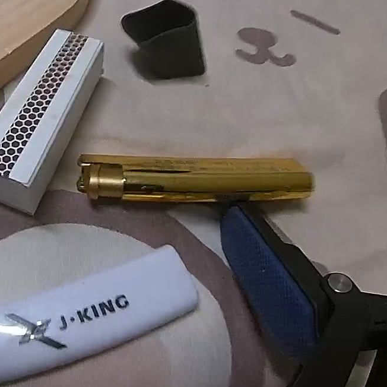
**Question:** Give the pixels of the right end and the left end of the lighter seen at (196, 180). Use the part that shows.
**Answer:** (313, 176) and (77, 178)

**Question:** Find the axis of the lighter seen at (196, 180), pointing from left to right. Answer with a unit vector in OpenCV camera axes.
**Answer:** [0.97, 0.01, 0.25]

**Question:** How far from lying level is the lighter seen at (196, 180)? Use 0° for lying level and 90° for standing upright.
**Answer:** 2 degrees

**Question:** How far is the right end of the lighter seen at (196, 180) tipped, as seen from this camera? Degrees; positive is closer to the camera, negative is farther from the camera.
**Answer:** -17

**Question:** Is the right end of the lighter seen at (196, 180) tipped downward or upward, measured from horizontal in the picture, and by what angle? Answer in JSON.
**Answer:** {"direction": "none", "degrees": 0}

